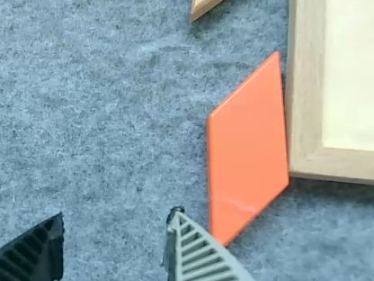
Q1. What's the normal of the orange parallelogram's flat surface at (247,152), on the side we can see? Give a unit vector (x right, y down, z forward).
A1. [0.05, -0.27, -0.96]

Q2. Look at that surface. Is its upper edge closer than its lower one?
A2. no

